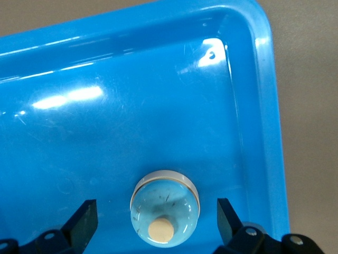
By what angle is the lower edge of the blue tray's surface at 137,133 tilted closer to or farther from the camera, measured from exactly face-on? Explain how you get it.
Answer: Normal (right, down, forward): [-0.06, 0.20, -0.98]
Result: 14° farther from the camera
